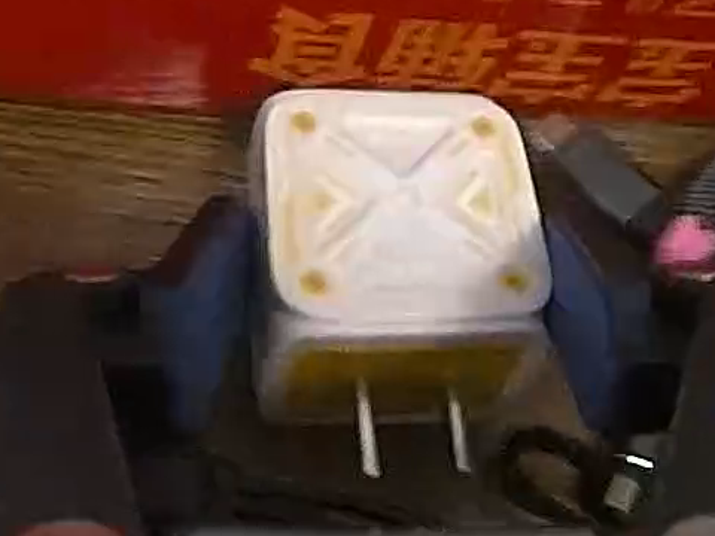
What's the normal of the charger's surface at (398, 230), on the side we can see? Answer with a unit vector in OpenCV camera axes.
(0.11, -0.47, -0.88)
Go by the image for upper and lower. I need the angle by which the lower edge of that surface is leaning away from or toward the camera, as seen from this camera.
Toward by 30 deg.
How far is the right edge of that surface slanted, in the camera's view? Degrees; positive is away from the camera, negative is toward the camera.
9
